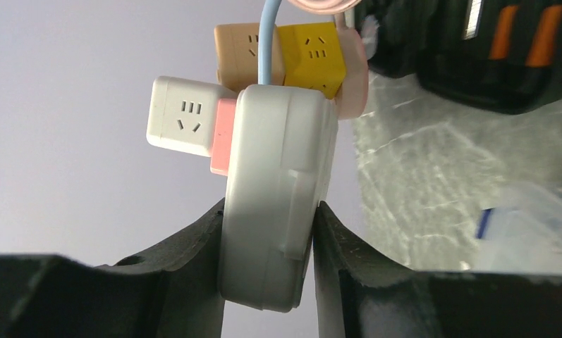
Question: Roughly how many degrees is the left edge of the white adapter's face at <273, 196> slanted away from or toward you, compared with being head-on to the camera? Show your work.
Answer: Normal (right, down, forward): (-0.10, 0.04, -0.99)
Result: 7° away

